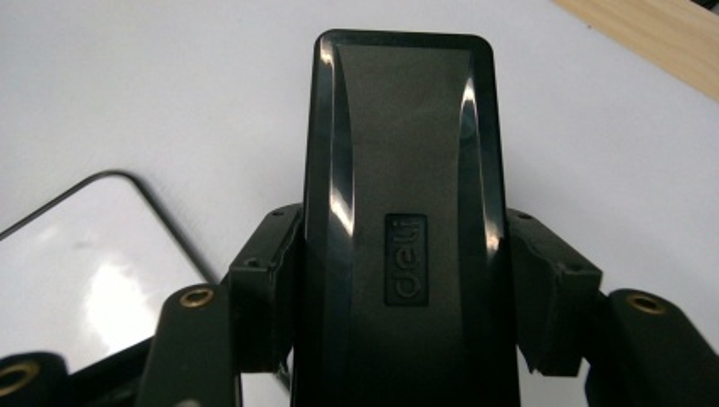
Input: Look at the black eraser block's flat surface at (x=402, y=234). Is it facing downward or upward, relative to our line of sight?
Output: Upward
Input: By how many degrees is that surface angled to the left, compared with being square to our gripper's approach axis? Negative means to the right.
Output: 0
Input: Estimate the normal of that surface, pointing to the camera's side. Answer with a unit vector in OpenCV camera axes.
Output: x=0.01, y=-0.24, z=-0.97
